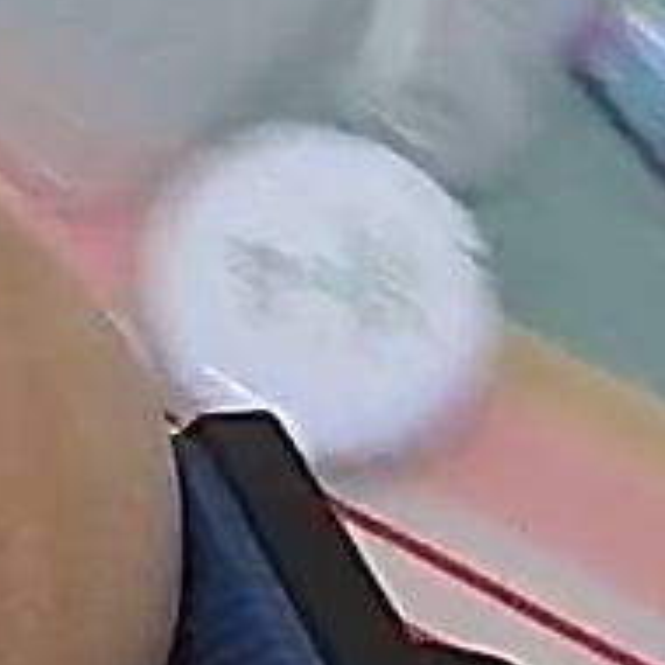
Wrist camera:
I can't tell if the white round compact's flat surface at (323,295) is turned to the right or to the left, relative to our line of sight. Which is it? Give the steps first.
Normal (right, down, forward): (0.22, -0.43, -0.87)
Result: right

